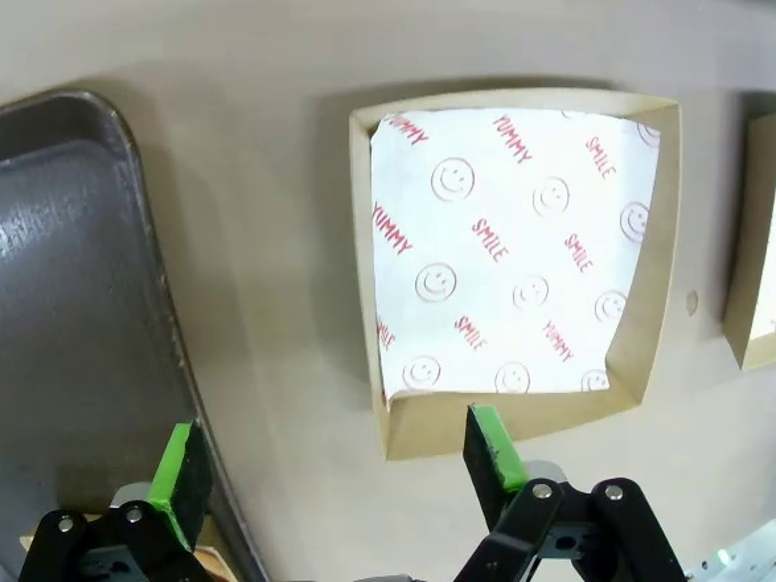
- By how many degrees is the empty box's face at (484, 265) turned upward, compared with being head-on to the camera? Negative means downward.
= -22
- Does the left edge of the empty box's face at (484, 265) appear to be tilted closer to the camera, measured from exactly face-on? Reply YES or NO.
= YES
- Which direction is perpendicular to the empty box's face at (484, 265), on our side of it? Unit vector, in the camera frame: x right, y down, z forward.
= [0.14, 0.41, -0.90]
